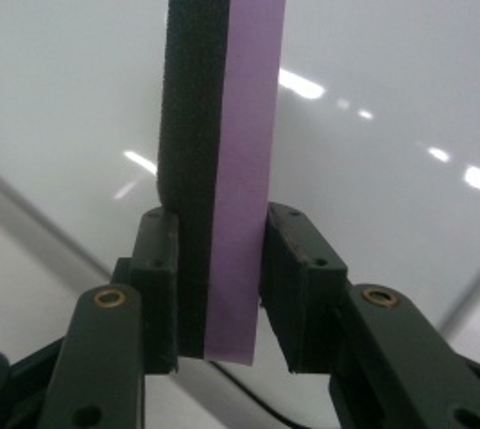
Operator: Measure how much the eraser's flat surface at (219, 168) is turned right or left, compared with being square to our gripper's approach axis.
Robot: left by 14°
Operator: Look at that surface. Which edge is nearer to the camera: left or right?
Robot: the right edge
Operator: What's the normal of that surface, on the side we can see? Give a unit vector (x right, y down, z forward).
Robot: [-0.11, 0.17, -0.98]
